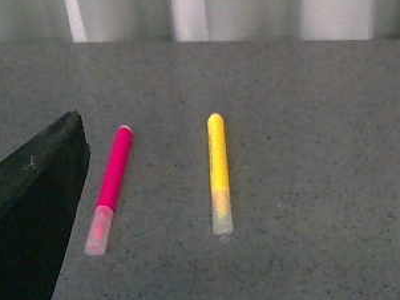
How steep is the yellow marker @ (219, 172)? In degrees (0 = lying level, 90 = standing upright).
4 degrees
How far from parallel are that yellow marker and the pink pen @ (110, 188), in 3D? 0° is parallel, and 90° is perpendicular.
6 degrees
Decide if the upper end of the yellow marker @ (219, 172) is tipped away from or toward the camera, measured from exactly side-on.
Away
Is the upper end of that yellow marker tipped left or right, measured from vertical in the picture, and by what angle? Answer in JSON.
{"direction": "left", "degrees": 4}
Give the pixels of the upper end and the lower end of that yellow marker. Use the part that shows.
(214, 113) and (223, 234)
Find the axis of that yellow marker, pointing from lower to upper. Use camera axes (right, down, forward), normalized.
(-0.03, -0.73, 0.68)
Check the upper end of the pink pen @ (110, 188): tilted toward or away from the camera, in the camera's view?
Away
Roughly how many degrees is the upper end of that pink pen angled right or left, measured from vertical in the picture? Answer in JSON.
{"direction": "right", "degrees": 15}
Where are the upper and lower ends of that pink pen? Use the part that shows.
(127, 125) and (92, 255)
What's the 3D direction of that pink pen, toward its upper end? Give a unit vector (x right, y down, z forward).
(0.06, -0.72, 0.69)
